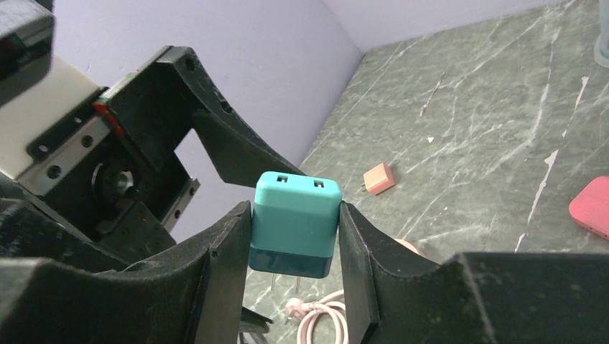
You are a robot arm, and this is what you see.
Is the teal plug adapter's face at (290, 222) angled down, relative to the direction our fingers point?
no
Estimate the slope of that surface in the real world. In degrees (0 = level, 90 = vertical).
66°
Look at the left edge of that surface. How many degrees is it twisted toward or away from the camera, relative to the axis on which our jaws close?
toward the camera by 2°
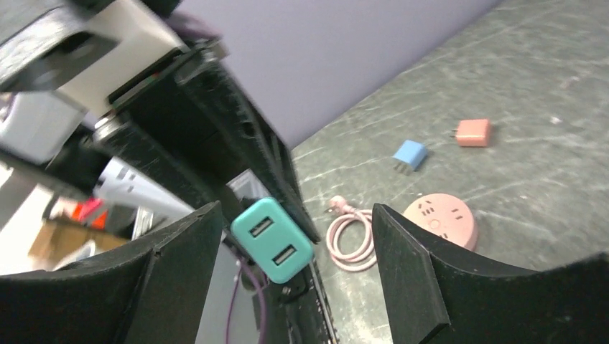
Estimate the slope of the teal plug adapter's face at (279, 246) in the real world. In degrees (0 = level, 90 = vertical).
57°
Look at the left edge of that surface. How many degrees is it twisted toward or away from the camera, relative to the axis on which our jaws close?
toward the camera by 6°
